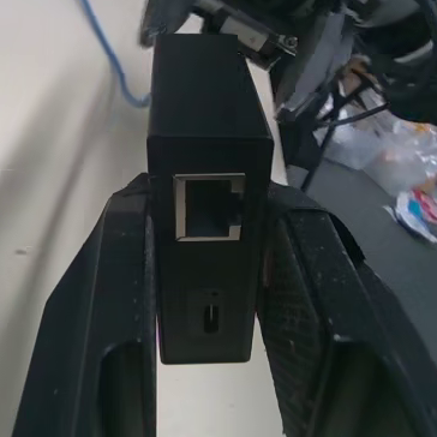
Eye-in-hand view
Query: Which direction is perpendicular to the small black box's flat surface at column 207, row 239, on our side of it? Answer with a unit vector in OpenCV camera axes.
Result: x=0.01, y=0.51, z=-0.86
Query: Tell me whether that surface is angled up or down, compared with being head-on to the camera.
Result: Down
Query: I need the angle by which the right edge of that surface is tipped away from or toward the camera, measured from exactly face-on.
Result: 1 deg toward the camera
